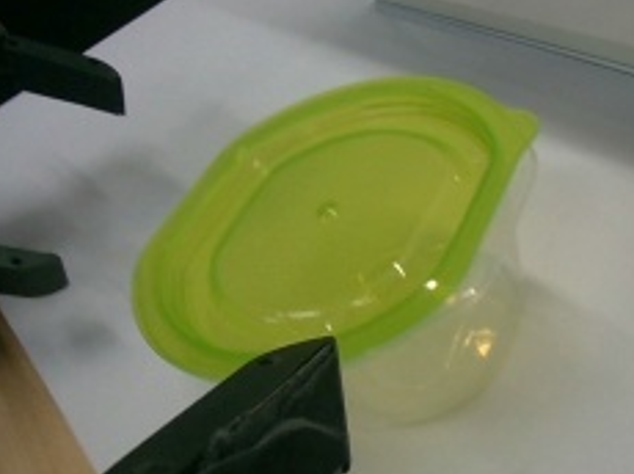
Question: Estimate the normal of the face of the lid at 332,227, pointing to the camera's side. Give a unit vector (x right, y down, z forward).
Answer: x=-0.48, y=-0.62, z=-0.61

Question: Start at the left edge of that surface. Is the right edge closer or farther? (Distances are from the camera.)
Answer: closer

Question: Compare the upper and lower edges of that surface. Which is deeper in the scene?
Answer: the upper edge

